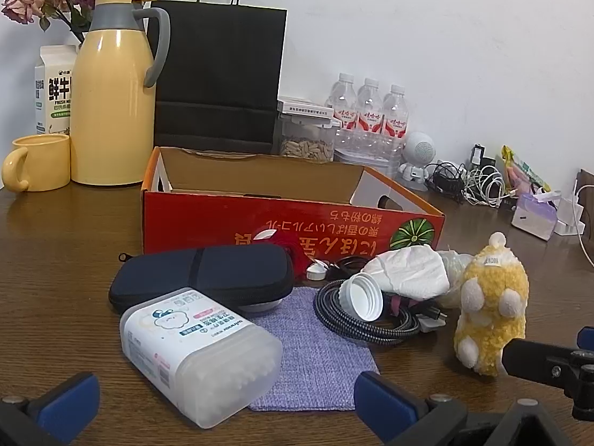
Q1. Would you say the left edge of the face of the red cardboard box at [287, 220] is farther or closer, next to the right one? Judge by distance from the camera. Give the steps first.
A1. Normal (right, down, forward): (0.26, 0.40, -0.88)
Result: closer

